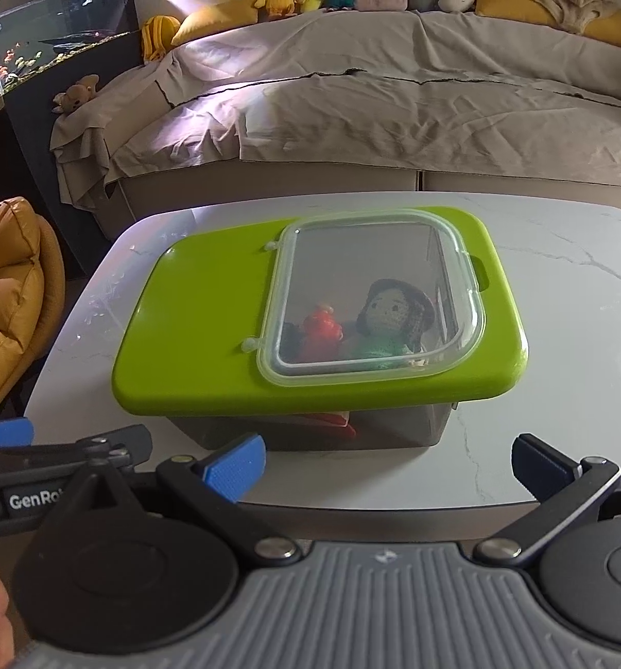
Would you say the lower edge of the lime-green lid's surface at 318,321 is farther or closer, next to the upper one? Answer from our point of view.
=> Closer
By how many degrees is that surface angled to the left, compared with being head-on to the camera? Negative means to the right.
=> 14
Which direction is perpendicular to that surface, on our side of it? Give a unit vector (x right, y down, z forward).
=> [-0.21, -0.61, -0.76]
